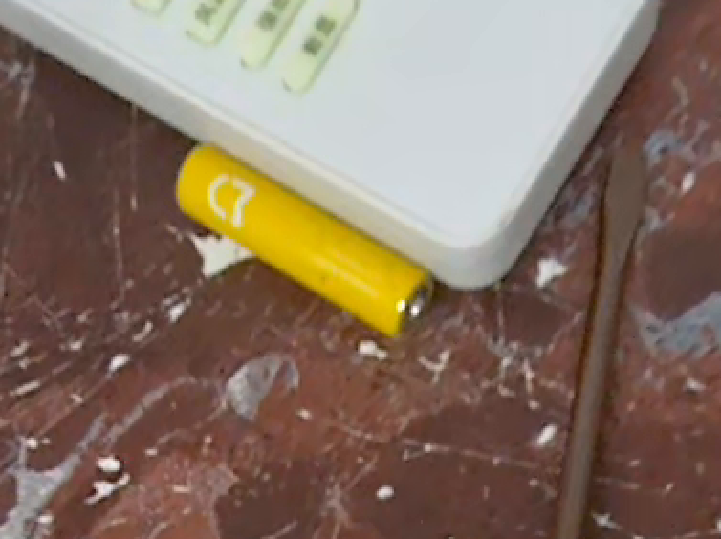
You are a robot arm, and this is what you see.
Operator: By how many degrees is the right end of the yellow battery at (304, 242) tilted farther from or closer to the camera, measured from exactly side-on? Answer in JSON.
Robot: {"direction": "closer", "degrees": 24}
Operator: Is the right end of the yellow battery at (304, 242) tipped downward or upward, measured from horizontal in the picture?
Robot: down
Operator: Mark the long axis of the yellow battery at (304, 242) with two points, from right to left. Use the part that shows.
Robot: (421, 312) and (181, 169)
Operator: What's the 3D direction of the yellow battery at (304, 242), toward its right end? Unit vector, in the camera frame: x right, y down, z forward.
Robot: [0.83, 0.43, -0.36]
